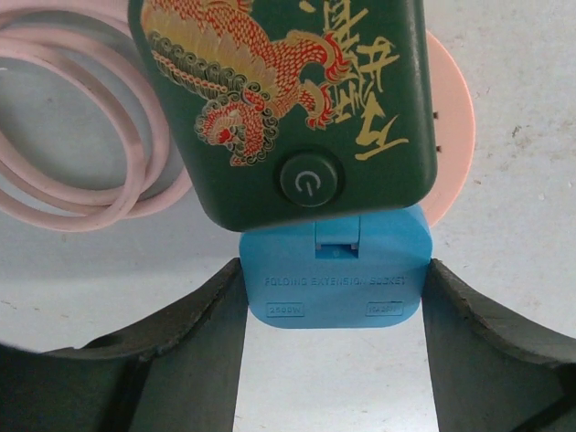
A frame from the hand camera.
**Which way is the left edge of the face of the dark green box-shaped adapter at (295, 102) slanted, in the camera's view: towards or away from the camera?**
away

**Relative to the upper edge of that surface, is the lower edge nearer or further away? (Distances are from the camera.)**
further away

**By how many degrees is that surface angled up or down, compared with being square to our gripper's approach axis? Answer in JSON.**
{"direction": "up", "degrees": 21}

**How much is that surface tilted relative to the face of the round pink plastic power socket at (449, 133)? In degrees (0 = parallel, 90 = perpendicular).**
4 deg

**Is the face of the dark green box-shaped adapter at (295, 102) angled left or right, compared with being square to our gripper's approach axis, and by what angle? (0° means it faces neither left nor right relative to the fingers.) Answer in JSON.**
{"direction": "left", "degrees": 3}

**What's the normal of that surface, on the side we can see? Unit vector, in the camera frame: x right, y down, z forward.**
(-0.16, 0.49, -0.86)

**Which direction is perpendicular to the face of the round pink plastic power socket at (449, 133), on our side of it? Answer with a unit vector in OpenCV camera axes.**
(-0.10, 0.48, -0.87)

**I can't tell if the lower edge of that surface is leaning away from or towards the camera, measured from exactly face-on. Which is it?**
away

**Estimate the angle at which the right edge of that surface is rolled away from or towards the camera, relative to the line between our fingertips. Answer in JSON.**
{"direction": "away", "degrees": 1}

